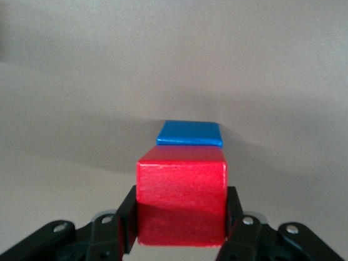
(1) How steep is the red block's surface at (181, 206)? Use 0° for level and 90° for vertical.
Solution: 16 deg
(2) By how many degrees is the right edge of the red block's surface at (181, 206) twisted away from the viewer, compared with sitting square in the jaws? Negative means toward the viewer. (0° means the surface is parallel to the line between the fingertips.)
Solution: 0
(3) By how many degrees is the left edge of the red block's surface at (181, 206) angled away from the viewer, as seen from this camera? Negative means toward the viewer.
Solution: 4
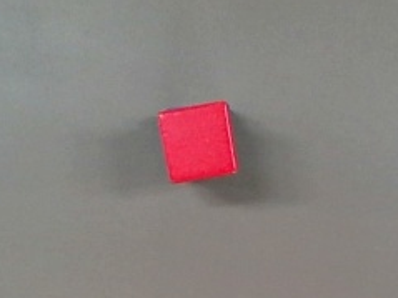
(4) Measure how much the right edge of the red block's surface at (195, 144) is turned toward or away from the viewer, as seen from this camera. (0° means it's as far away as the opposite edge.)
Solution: toward by 5 deg
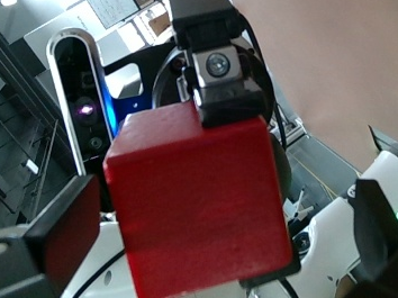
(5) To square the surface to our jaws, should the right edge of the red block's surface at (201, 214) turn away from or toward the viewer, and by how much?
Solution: turn it toward the viewer by 8 deg
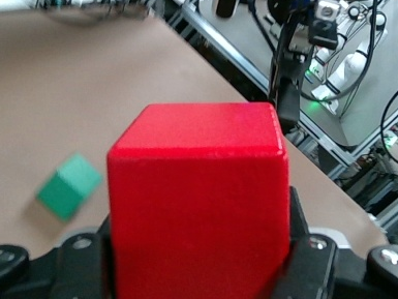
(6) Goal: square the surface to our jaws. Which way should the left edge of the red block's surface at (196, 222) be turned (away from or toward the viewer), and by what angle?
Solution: turn it away from the viewer by 1 deg
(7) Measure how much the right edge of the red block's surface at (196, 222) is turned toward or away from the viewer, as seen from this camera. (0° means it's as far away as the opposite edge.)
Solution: toward by 5 deg
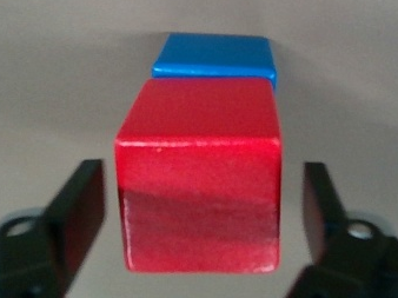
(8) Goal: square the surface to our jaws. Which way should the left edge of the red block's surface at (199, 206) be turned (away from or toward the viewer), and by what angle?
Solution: turn it away from the viewer by 1 deg
